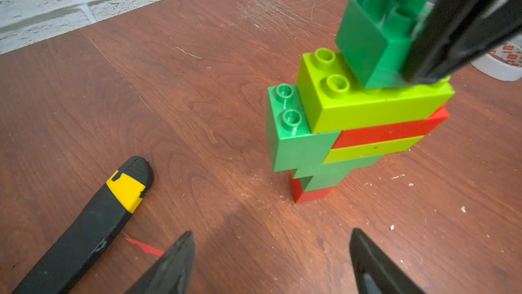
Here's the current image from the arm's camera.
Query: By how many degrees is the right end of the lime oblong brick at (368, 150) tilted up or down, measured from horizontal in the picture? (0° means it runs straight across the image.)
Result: 9 degrees up
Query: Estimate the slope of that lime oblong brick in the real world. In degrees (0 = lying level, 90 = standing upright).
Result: 5 degrees
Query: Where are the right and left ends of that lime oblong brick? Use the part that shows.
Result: (424, 140) and (322, 158)
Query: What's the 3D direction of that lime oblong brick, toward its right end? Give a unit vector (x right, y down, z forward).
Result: x=0.99, y=-0.15, z=-0.03
